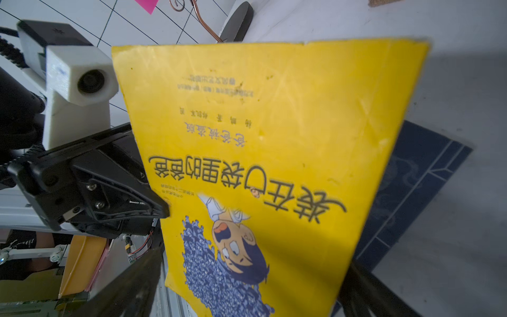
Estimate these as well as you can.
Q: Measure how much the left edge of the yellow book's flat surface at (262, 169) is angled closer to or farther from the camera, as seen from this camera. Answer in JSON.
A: {"direction": "farther", "degrees": 27}
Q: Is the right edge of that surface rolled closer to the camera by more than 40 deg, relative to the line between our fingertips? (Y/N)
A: N
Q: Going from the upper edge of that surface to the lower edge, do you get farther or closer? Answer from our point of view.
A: Farther.
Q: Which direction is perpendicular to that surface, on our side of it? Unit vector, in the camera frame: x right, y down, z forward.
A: (-0.47, 0.33, -0.82)
